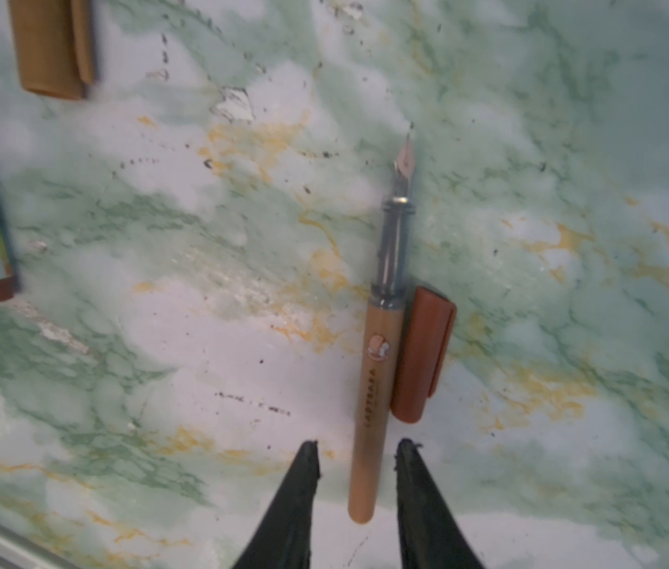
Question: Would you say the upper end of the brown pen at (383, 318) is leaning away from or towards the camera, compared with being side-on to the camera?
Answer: towards the camera

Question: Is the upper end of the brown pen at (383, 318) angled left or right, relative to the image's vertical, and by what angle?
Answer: right by 7 deg

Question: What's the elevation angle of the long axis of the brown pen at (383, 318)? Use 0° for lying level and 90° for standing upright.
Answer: 4 deg

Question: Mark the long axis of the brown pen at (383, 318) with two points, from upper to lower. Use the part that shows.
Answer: (407, 136) and (359, 523)

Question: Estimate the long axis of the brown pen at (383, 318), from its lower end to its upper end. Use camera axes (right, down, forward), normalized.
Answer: (0.10, -0.97, -0.21)

